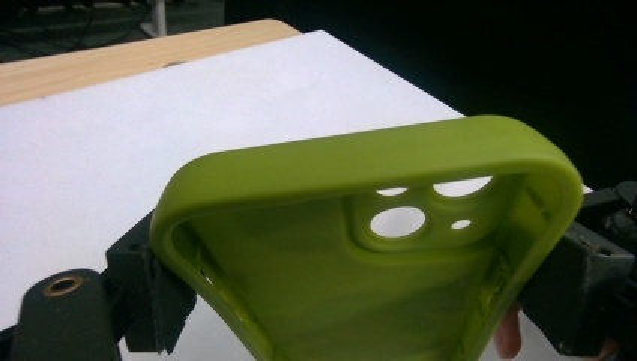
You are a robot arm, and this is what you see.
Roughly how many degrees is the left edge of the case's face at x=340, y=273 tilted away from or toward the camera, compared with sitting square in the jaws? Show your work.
Normal (right, down, forward): [0.04, 0.63, -0.78]
Line between the fingertips: [1.00, 0.00, 0.00]
Result: toward by 2 deg
